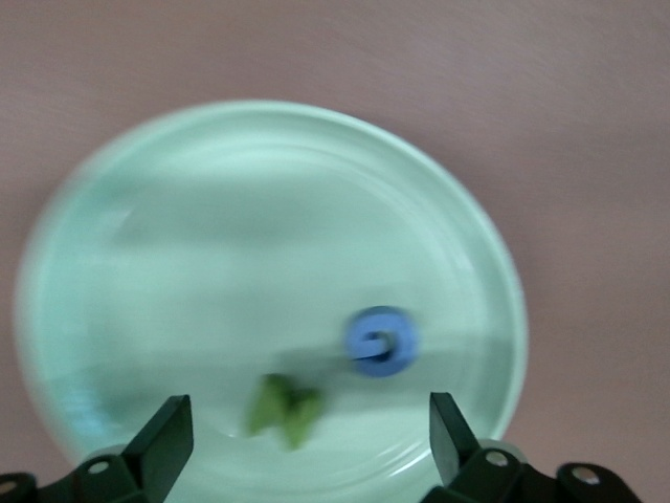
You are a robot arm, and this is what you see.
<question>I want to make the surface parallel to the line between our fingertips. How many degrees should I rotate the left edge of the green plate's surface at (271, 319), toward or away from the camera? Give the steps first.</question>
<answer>Normal (right, down, forward): x=-0.04, y=0.26, z=-0.96
Line between the fingertips: x=1.00, y=-0.01, z=0.00
Result: Turn it toward the camera by 3 degrees.</answer>
